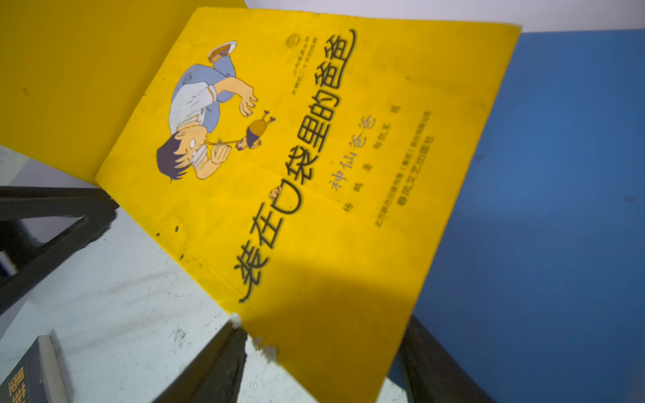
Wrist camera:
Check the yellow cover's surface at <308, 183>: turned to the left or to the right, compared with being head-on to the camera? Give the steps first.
Normal (right, down, forward): (-0.33, -0.23, -0.91)
Result: left
